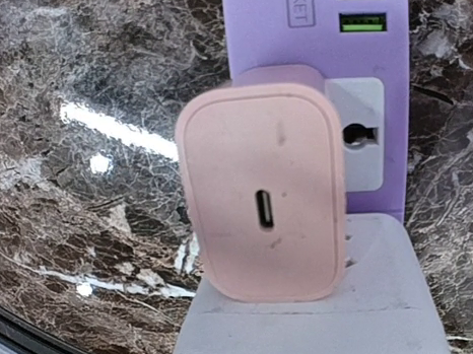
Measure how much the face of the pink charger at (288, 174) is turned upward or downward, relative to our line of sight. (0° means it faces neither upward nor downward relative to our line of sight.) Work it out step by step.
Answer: Normal (right, down, forward): [-0.19, 0.38, -0.91]
Result: 22 degrees down.
